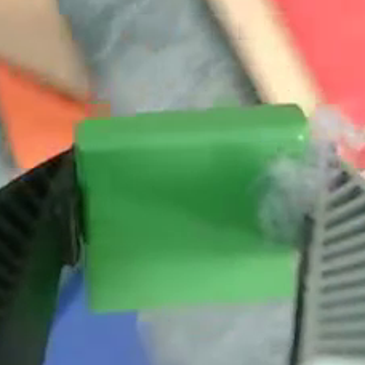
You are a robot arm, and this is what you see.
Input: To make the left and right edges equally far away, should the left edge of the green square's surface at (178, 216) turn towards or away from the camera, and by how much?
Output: turn it away from the camera by 4°
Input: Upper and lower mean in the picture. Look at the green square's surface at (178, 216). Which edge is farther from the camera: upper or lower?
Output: the lower edge
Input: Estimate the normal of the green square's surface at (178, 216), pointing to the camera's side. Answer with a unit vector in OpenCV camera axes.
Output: [0.06, 0.55, -0.83]
